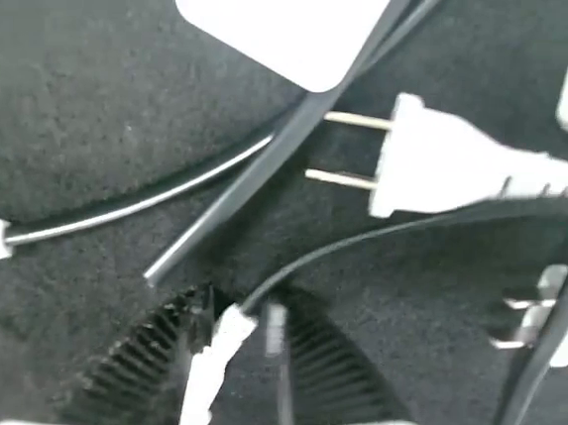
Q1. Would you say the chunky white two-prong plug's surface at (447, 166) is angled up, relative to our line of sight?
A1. no

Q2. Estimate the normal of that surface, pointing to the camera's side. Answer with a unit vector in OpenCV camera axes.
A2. (0.06, 0.47, -0.88)

